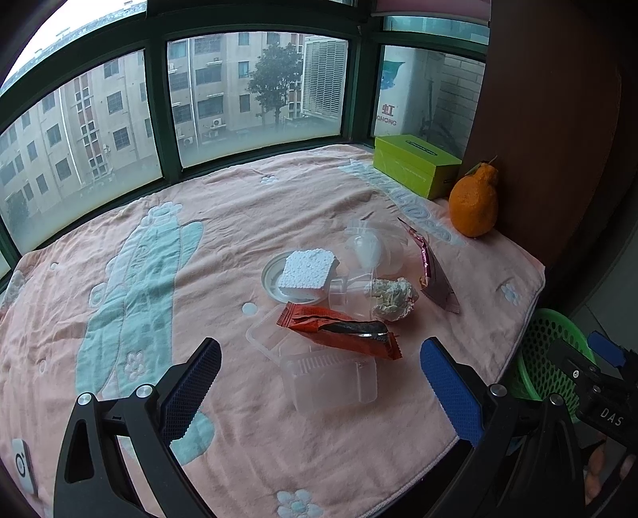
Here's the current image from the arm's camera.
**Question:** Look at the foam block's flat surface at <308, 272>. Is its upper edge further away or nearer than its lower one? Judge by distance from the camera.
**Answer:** further away

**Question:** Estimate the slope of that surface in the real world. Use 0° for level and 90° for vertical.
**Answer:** 17°

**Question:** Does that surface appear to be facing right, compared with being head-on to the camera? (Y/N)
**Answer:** N

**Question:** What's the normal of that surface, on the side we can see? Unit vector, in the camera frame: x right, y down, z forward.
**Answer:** (-0.25, -0.69, -0.68)

